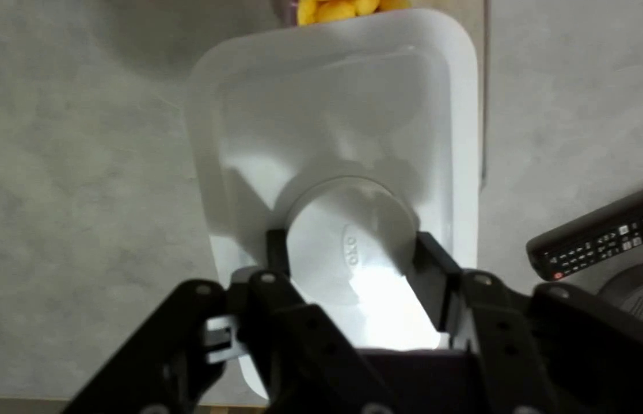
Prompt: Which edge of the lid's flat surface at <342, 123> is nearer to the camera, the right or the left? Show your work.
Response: Normal (right, down, forward): [0.15, 0.36, -0.92]
Result: the left edge

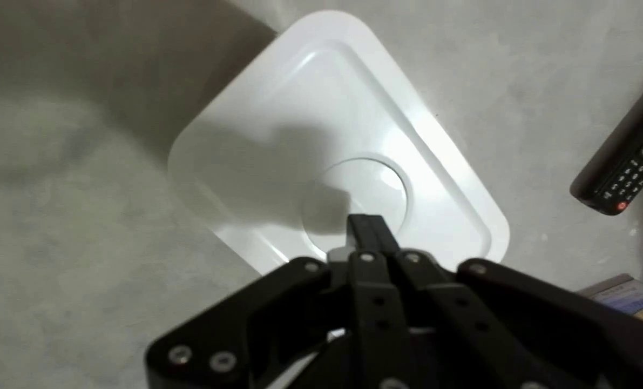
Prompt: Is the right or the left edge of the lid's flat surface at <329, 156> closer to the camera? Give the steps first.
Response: Normal (right, down, forward): [0.20, 0.39, -0.90]
Result: the left edge

